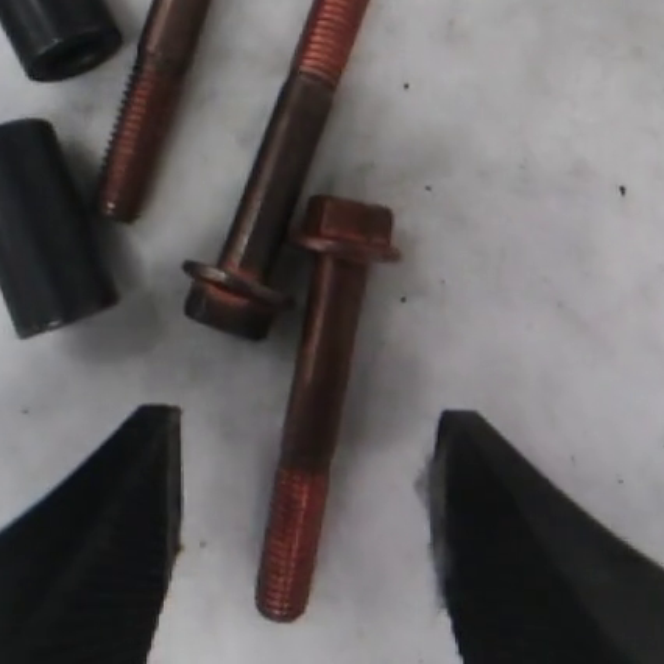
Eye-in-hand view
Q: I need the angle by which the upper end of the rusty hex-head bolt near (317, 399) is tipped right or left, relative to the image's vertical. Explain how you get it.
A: Ends: upper (353, 200); lower (277, 621)
Result: 10 deg right
